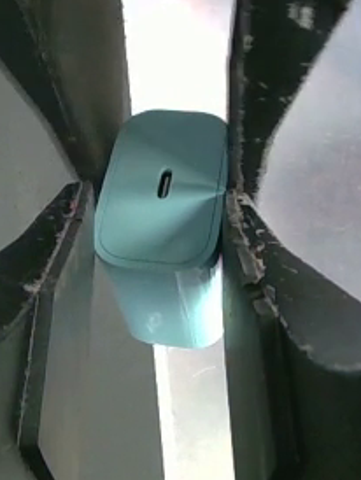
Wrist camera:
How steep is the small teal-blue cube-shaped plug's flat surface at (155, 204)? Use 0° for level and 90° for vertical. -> 44 degrees
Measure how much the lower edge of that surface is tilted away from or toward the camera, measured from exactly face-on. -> 32 degrees toward
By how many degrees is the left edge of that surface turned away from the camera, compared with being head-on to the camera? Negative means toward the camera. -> 4
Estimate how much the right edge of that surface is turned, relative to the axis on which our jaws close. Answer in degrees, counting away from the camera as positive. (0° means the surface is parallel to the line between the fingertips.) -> -3
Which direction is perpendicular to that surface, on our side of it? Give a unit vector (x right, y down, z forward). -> x=-0.04, y=-0.48, z=-0.87
